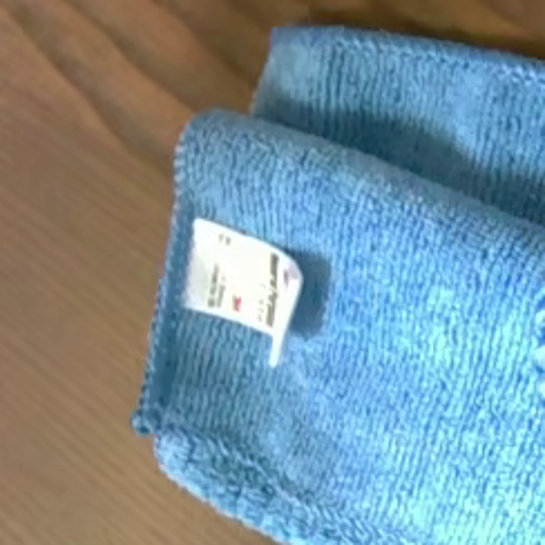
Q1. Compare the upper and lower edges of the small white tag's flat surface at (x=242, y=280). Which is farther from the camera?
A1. lower

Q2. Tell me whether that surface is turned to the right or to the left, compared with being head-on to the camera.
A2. left

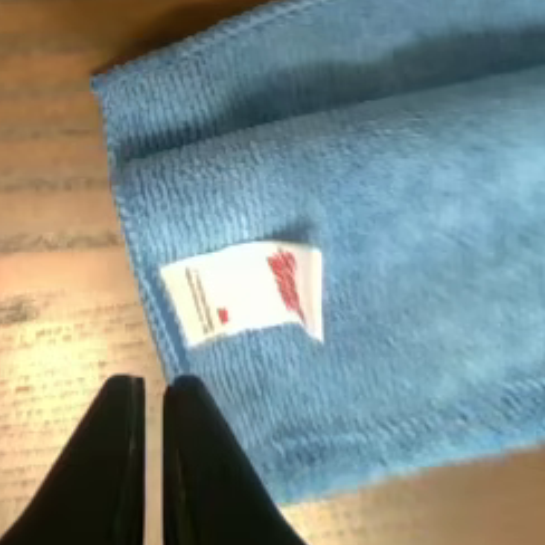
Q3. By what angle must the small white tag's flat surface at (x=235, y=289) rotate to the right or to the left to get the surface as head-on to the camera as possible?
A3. turn it 2° left

